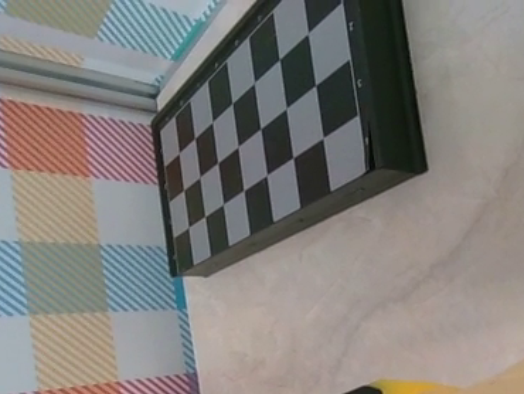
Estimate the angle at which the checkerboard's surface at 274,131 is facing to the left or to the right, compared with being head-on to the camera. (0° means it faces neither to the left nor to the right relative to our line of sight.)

58° left

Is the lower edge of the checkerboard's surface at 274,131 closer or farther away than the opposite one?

Closer

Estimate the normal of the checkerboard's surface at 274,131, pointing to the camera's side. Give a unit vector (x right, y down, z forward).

x=-0.86, y=-0.07, z=-0.51

